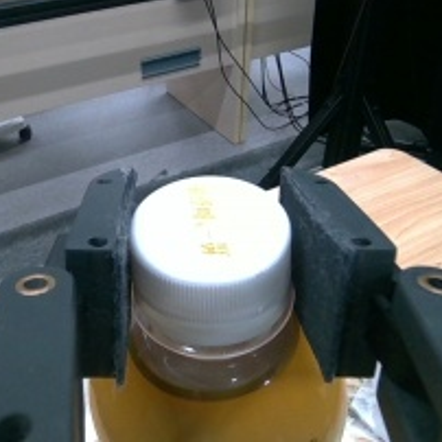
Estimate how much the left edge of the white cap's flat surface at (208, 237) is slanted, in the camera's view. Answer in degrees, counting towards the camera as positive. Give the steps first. Normal (right, down, forward): [0.06, -0.77, -0.63]
Result: 4
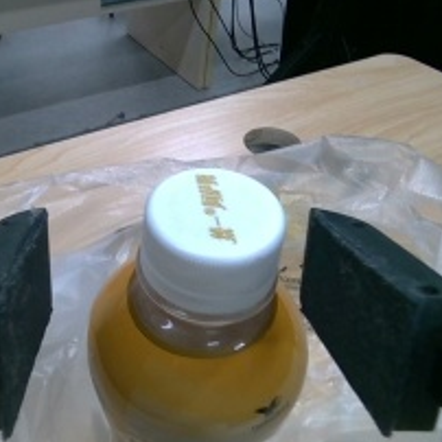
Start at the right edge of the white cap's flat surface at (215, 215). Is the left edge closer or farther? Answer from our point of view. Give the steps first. Normal (right, down, forward): [0.14, -0.71, -0.69]
Result: Closer
